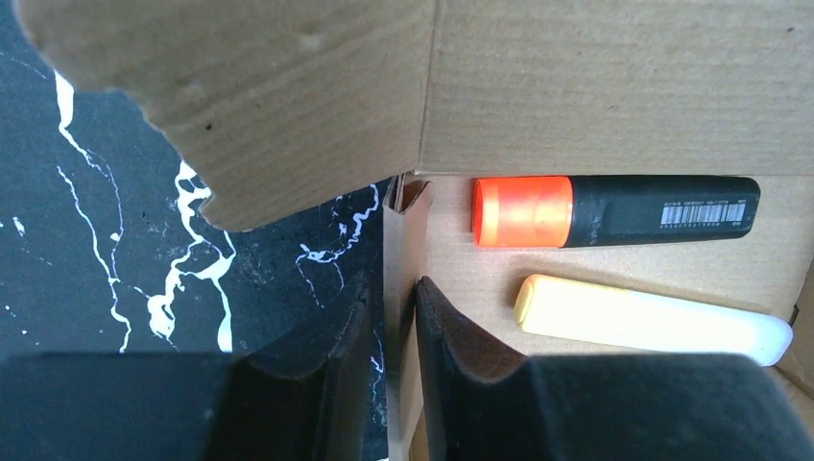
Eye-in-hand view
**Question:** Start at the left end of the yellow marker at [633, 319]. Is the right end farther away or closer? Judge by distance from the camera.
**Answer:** Farther away

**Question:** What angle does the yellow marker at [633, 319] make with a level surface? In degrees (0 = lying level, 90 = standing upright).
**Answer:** 1°

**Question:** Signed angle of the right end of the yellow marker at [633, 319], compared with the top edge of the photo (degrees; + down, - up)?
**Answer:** 8

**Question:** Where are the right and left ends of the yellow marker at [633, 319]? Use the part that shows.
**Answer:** [792, 343] and [515, 302]

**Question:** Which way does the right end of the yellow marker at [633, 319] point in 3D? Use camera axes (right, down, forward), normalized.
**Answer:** (0.98, 0.16, 0.10)

